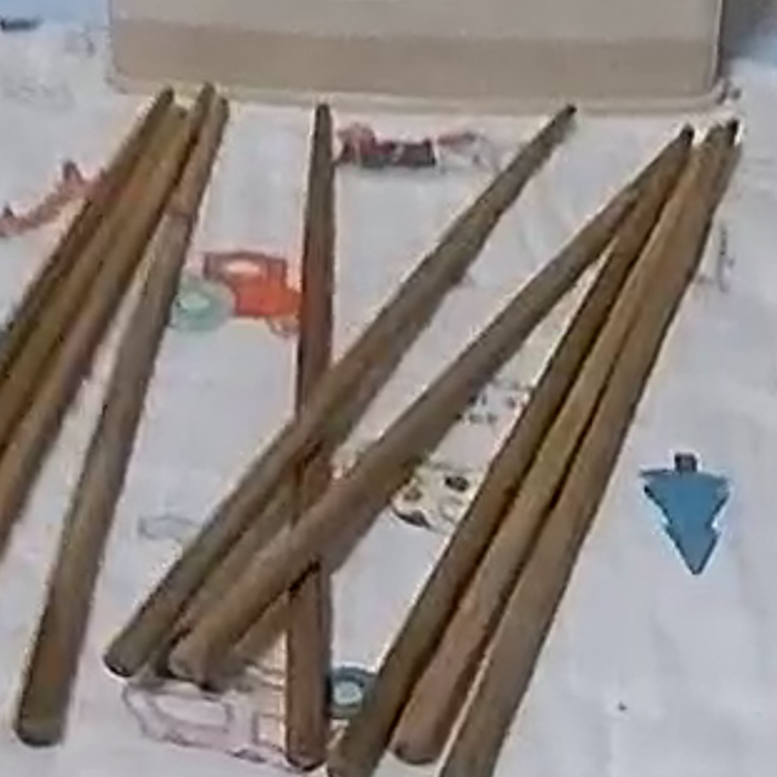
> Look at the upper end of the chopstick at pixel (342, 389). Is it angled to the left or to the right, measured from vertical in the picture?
right
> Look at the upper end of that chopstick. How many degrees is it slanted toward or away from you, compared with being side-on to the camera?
away by 49°
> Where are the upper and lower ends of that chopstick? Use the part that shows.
(573, 108) and (114, 671)
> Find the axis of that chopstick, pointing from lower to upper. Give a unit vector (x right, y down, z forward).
x=0.42, y=-0.54, z=0.72
